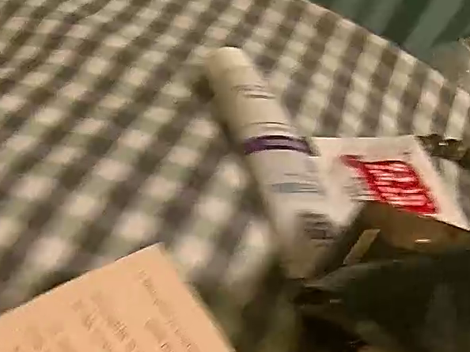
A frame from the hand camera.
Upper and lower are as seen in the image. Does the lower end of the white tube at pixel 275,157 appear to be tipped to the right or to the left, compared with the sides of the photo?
right

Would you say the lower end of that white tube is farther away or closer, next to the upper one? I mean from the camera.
closer

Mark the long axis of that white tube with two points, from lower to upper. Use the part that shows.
322,271 and 220,48

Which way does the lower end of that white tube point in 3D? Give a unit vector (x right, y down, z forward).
(0.27, 0.77, -0.58)

